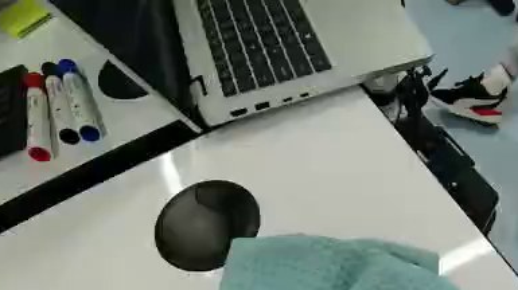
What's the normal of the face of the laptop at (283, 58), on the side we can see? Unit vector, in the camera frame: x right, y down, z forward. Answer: [-0.24, -0.73, -0.63]
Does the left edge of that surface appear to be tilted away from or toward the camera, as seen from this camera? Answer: away
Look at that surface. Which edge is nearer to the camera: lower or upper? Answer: lower
